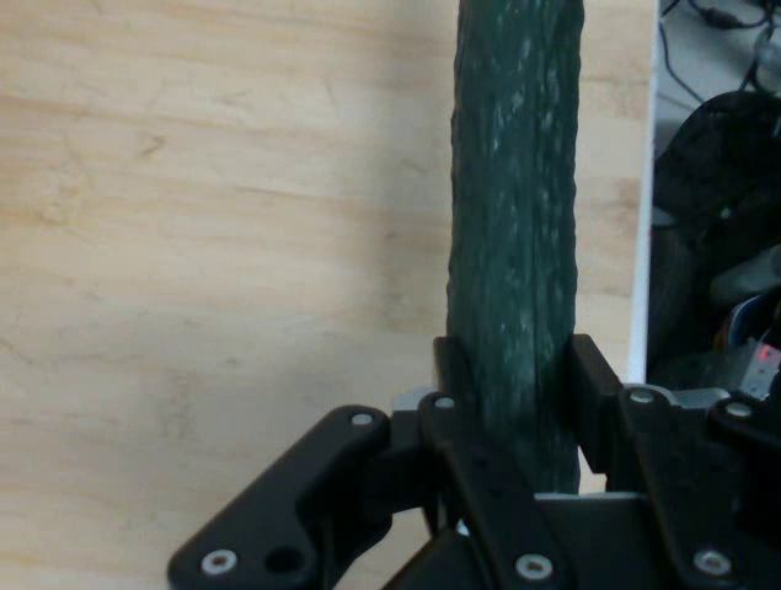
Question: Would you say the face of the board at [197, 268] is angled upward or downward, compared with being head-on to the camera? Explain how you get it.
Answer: Normal (right, down, forward): [0.03, -0.20, -0.98]
Result: up

